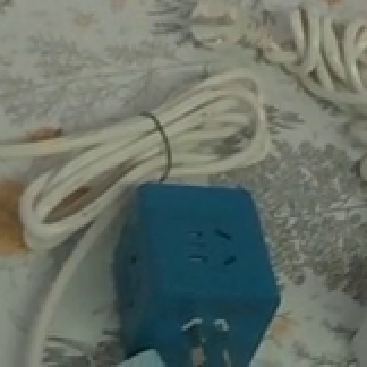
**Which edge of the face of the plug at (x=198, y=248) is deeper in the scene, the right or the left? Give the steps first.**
Normal (right, down, forward): (0.24, -0.62, -0.75)
Result: the right edge

